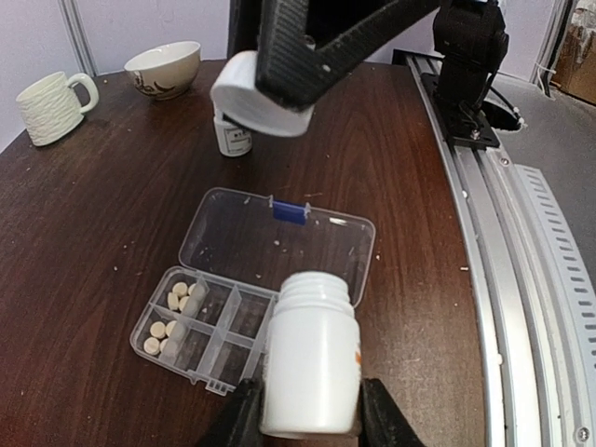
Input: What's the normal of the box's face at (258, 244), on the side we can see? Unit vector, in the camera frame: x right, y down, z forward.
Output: x=-0.03, y=-0.69, z=-0.72
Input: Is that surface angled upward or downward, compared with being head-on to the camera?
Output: Up.
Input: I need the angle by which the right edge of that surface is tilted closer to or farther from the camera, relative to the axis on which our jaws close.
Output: 0 degrees.
